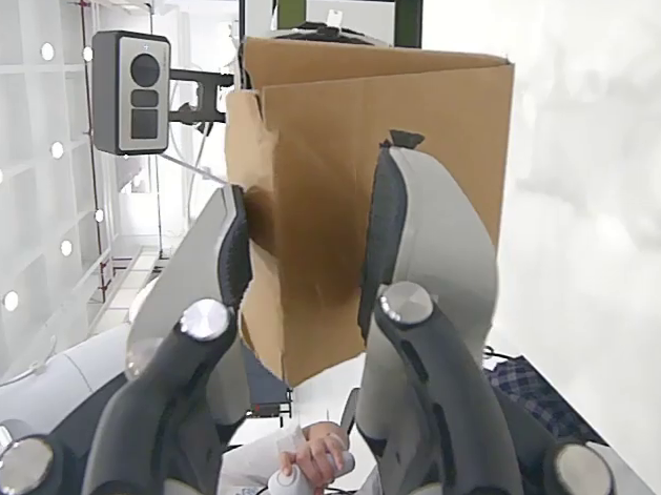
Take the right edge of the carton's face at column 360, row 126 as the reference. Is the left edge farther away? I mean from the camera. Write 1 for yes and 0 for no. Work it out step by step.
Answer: Normal (right, down, forward): [0.56, 0.21, -0.80]
Result: 0
